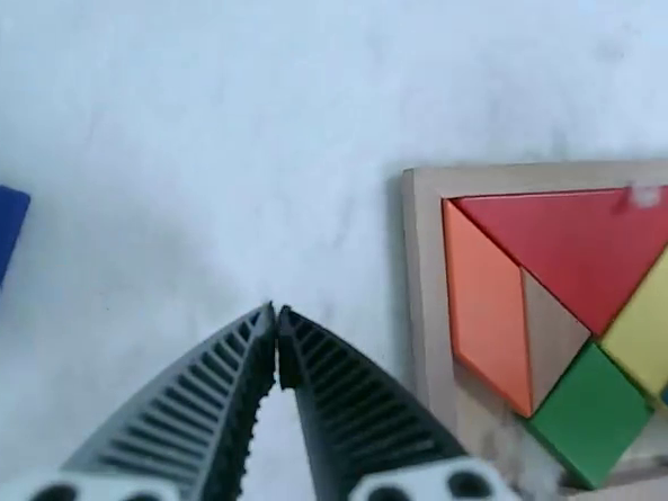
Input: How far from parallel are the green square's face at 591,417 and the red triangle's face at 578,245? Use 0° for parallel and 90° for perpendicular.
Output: 1 degree
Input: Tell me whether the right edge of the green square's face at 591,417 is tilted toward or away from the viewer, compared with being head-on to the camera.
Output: away from the viewer
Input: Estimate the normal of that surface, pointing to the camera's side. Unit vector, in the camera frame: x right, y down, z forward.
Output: x=0.23, y=0.00, z=-0.97
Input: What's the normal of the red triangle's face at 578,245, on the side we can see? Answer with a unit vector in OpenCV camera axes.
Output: x=0.24, y=0.00, z=-0.97
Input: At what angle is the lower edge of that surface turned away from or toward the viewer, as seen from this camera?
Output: 1 degree toward the viewer
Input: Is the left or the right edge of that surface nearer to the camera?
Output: the left edge
